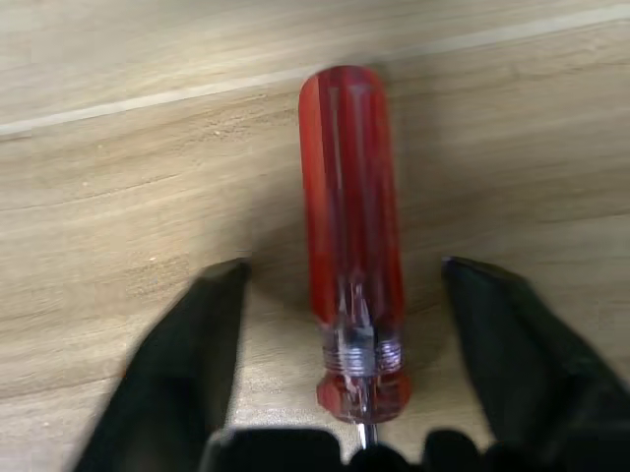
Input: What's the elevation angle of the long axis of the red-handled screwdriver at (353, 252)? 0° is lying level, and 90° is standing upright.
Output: 2°
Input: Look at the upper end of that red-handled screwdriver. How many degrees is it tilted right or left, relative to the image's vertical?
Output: 5° left
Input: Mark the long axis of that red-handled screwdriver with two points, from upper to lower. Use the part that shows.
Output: (337, 66) and (369, 446)
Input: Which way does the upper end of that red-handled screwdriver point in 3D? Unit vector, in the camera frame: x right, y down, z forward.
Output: (-0.08, -1.00, 0.03)
